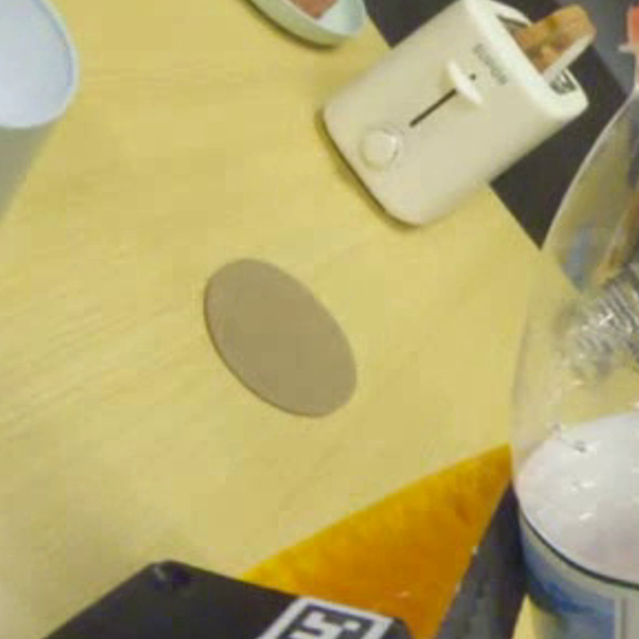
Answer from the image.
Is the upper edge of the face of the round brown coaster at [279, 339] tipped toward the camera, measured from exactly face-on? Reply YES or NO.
NO
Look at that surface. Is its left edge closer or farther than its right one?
Closer
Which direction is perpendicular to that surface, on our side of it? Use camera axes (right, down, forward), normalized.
[0.64, -0.48, -0.60]
